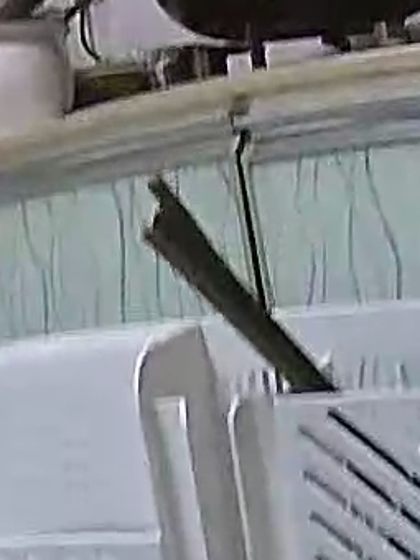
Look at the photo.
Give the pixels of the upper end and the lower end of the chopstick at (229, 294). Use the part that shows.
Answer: (136, 192) and (320, 398)
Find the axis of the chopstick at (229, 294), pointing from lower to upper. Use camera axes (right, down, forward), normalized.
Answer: [-0.63, -0.73, -0.28]
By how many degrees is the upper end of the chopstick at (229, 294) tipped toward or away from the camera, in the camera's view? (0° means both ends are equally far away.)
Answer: toward by 18°
